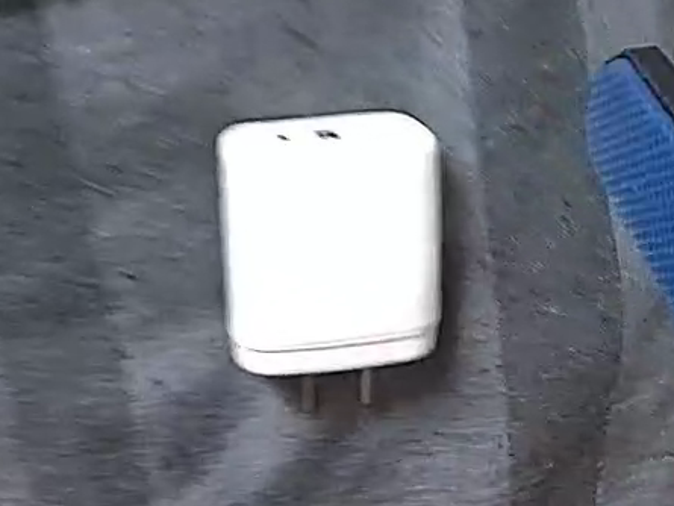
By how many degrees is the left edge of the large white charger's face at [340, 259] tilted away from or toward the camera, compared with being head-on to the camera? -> 5° toward.
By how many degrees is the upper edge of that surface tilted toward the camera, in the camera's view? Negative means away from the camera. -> 18
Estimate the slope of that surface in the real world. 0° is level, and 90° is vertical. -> 3°.
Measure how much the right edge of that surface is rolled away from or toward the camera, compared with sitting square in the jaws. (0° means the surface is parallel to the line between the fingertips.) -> 3° toward.
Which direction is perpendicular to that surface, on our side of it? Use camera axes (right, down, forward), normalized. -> x=0.08, y=0.30, z=-0.95
